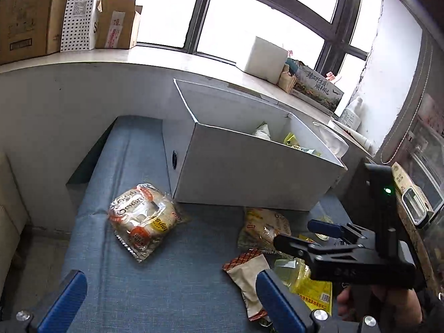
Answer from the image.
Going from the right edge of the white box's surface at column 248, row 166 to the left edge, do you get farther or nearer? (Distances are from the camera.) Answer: Nearer
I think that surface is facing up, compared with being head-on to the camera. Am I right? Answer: No
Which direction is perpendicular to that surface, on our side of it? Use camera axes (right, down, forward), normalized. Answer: x=0.27, y=0.62, z=-0.74
